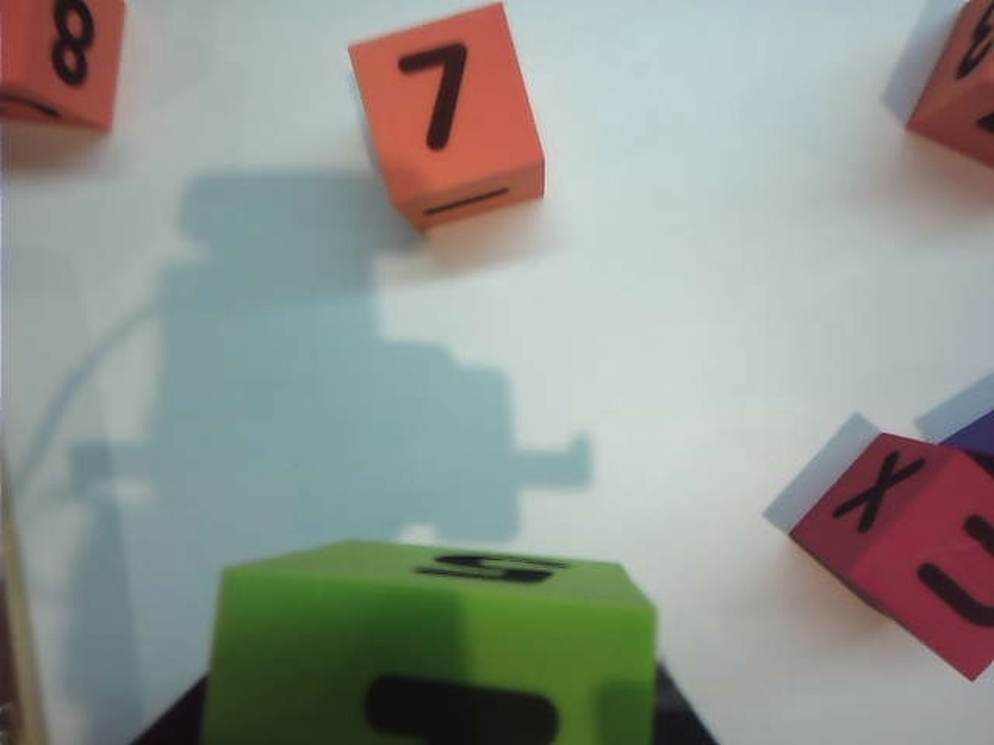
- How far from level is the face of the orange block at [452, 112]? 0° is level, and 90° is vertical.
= 0°
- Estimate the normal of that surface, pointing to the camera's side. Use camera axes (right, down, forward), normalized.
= (-0.07, 0.02, -1.00)
